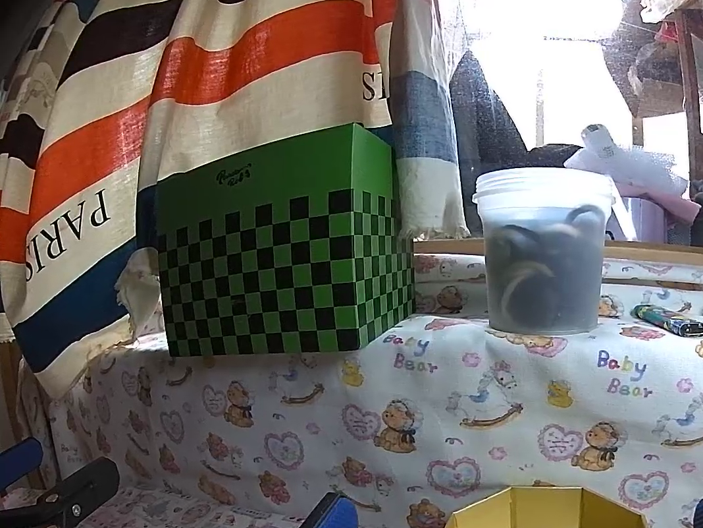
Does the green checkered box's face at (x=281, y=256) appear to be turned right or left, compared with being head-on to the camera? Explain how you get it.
Normal (right, down, forward): [-0.40, 0.06, -0.92]
Result: left

